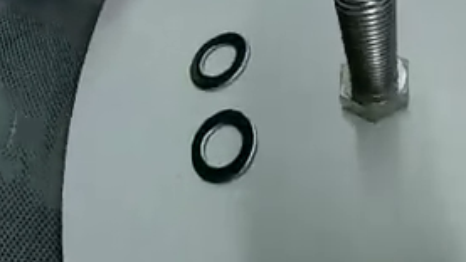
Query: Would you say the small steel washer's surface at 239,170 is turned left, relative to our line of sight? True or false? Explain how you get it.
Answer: Normal (right, down, forward): x=-0.46, y=-0.40, z=-0.79
Result: true
